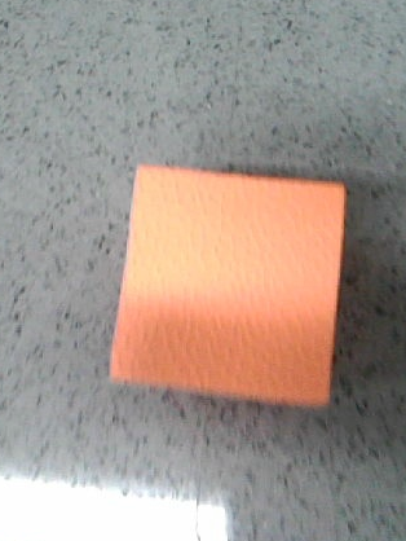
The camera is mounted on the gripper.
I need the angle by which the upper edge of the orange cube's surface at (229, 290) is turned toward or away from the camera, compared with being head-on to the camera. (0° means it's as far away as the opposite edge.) Away by 8°.
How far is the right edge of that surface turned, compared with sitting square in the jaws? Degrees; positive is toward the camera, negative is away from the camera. 4
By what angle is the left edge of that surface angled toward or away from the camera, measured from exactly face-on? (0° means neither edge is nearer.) Away by 1°.
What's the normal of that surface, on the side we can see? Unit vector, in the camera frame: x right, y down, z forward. [-0.06, -0.17, -0.98]
